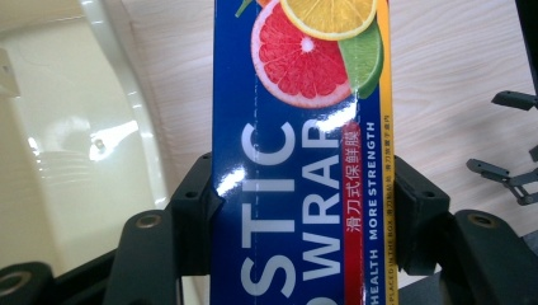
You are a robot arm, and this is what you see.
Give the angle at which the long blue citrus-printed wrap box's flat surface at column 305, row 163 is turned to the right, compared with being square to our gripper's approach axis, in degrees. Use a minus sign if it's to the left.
1
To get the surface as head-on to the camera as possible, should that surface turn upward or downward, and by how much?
turn it 3° down
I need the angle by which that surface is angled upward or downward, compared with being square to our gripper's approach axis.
23° up
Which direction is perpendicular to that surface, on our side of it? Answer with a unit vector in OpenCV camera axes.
[0.01, -0.09, -1.00]
